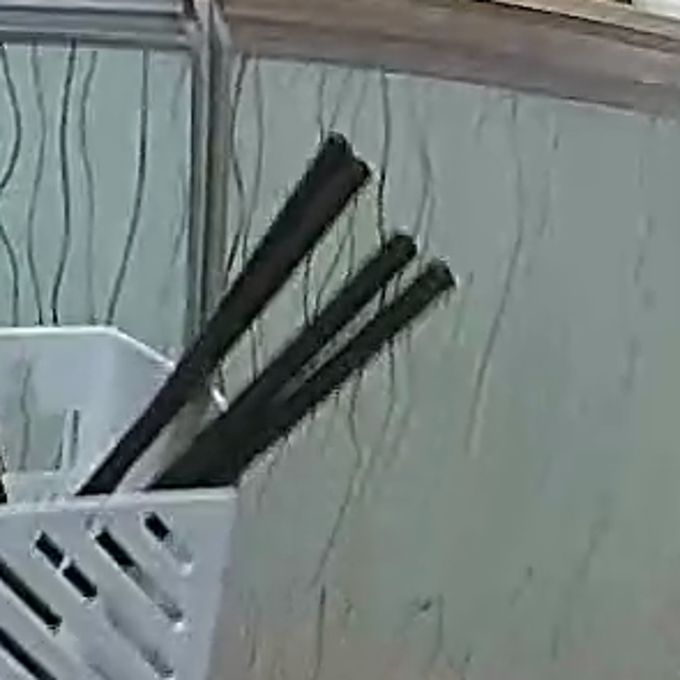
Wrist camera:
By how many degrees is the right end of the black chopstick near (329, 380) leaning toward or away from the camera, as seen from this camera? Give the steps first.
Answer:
Ends: right (449, 269); left (205, 490)
Axis, left to right (right, down, forward): (0.72, -0.64, -0.28)
Result: Toward by 18 degrees
